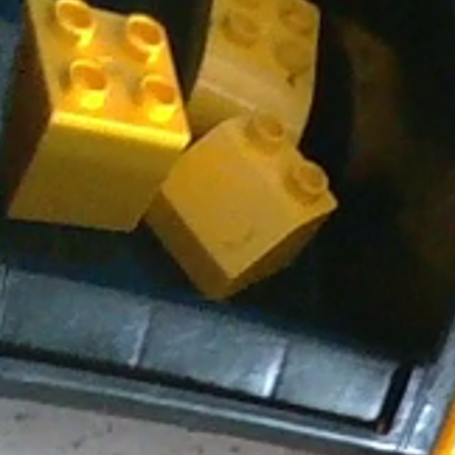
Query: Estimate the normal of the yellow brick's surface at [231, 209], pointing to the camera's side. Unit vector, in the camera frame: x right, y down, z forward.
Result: x=-0.17, y=-0.12, z=-0.98
